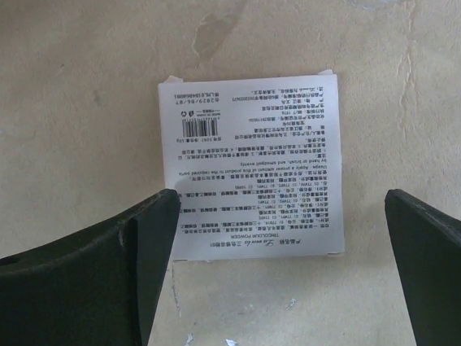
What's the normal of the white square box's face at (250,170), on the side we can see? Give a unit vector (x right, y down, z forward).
[-0.17, 0.10, -0.98]
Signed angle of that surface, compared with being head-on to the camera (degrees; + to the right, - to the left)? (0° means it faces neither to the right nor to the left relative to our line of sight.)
-7
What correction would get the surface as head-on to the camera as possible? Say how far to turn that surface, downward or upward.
turn it 6 deg upward
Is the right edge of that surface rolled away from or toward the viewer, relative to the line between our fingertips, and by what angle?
1 deg toward the viewer
